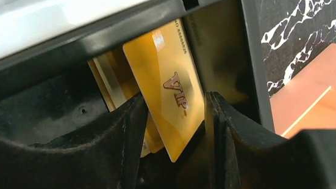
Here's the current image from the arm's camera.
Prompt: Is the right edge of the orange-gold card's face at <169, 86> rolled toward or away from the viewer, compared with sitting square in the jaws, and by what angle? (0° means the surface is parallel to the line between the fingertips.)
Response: 47° away from the viewer.

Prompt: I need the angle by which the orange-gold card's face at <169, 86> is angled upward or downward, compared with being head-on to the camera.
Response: 9° downward.

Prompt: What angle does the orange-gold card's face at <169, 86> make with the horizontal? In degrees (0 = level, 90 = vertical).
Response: 18°.

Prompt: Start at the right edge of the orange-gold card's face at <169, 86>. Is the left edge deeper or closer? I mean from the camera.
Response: Closer.

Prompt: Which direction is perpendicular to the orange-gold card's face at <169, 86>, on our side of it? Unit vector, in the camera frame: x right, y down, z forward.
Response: (0.70, 0.13, -0.70)

